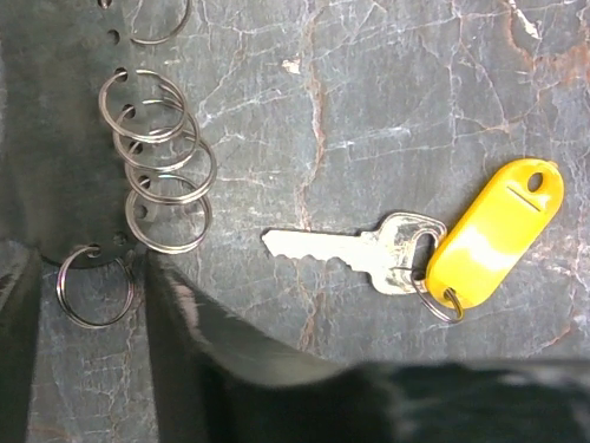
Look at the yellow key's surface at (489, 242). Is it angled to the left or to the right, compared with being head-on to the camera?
to the right
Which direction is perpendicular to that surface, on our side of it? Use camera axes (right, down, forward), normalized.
x=0.34, y=0.23, z=-0.91
